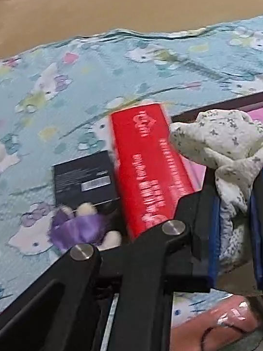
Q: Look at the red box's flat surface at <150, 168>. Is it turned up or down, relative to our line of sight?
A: Up.
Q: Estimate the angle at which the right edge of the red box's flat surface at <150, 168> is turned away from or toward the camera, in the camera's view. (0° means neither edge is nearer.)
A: 10 degrees toward the camera.
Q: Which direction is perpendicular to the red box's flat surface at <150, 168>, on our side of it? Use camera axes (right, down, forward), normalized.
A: [-0.19, -0.57, -0.80]
